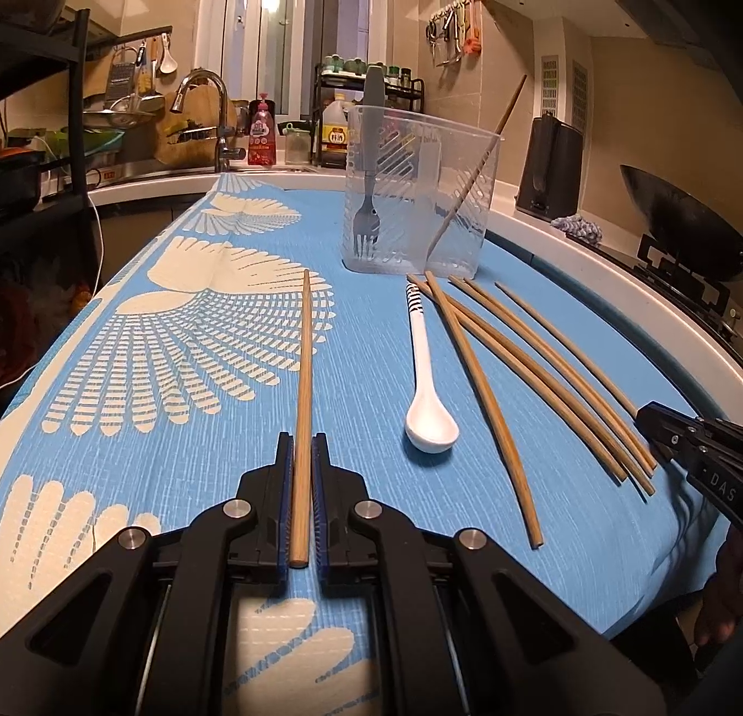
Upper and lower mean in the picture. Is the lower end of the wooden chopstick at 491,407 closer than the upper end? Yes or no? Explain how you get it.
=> Ends: lower 537,547; upper 424,272
Axis, upper to lower (right, down, forward): (0.06, 0.58, -0.81)
Result: Yes
